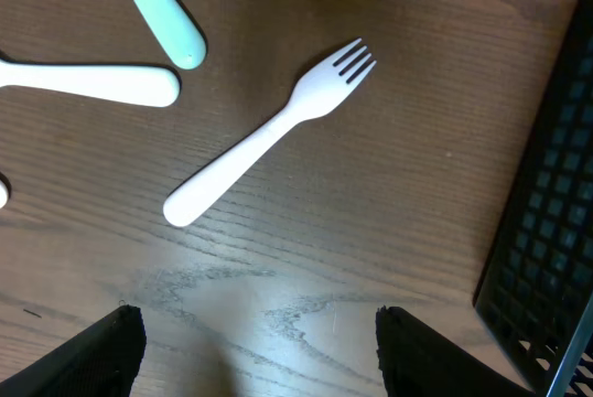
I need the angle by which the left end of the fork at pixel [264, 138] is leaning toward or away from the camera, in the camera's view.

7 deg away

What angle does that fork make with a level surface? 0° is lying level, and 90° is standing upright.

3 deg

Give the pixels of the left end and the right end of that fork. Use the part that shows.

[167, 220] and [368, 49]

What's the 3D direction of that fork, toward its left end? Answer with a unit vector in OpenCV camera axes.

(-0.78, 0.61, 0.15)

